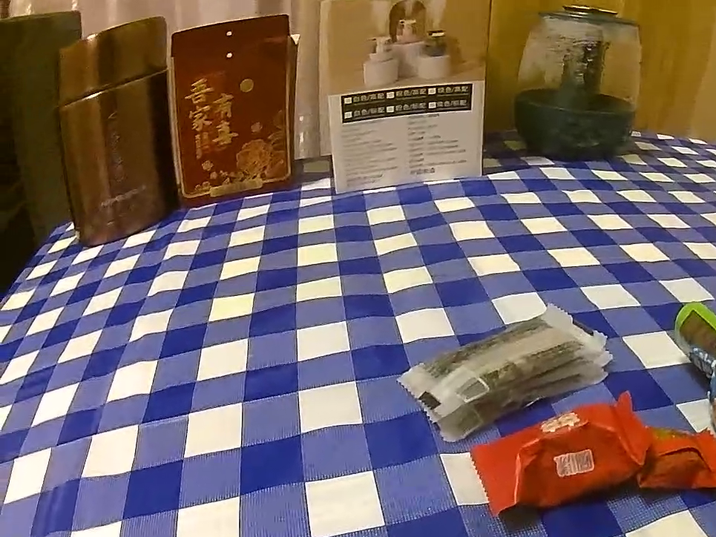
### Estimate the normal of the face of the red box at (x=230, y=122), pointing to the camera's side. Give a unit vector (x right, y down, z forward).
(0.09, 0.42, -0.90)

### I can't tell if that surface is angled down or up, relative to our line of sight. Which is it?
Down.

